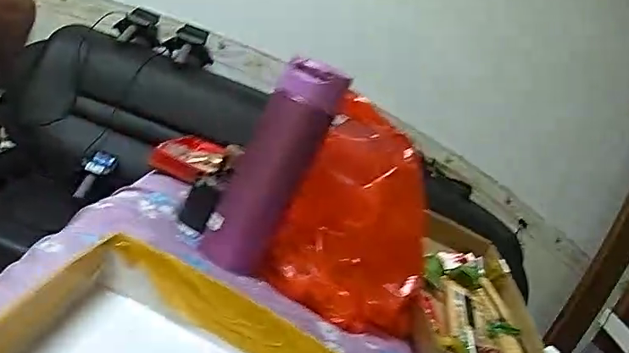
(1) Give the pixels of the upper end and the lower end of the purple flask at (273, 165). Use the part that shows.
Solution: (322, 63) and (222, 268)
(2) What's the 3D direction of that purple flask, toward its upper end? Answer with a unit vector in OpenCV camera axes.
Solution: [0.46, -0.89, 0.02]
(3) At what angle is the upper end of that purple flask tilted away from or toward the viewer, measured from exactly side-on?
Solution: 0 degrees
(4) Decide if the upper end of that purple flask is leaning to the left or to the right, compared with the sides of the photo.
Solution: to the right
